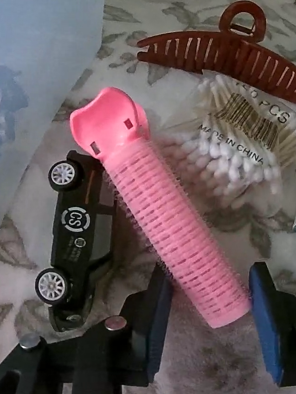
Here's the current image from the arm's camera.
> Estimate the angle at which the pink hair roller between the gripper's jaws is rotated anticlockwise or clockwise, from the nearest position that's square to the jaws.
32° anticlockwise
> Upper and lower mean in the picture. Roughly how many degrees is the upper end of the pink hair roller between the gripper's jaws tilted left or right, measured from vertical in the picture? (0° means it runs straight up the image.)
31° left
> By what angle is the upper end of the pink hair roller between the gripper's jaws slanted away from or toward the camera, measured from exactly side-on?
0°
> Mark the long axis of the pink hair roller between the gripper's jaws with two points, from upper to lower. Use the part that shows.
(96, 93) and (234, 321)
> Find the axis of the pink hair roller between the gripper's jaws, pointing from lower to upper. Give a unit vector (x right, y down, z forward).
(-0.51, -0.86, 0.06)
